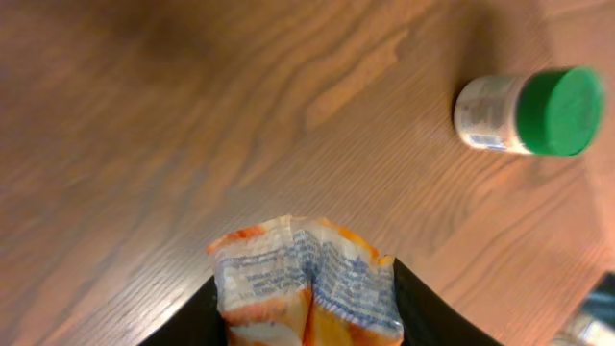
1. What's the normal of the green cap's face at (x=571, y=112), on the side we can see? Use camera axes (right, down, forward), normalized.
x=0.35, y=0.17, z=-0.92
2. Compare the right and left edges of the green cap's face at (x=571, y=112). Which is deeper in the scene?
The right edge.
